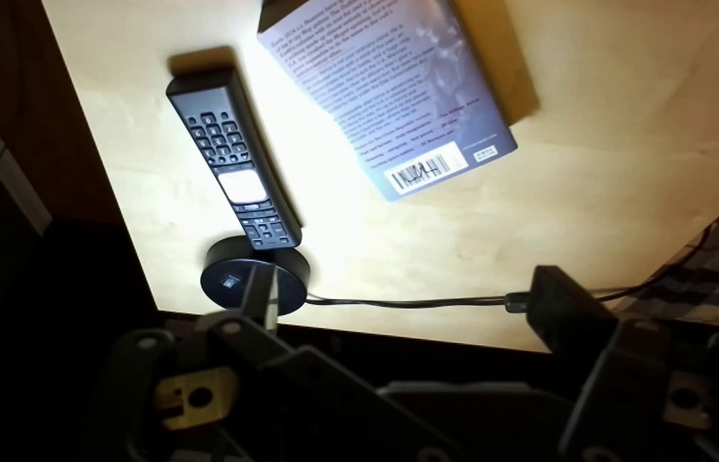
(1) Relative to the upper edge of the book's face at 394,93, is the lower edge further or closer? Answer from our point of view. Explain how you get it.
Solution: Normal (right, down, forward): x=0.03, y=0.76, z=-0.65
Result: Further
